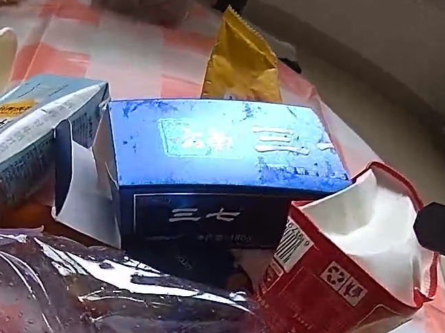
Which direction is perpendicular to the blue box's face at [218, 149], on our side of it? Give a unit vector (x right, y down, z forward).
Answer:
[0.21, -0.67, -0.71]
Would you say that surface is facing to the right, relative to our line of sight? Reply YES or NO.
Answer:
YES
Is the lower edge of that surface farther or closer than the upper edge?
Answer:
closer
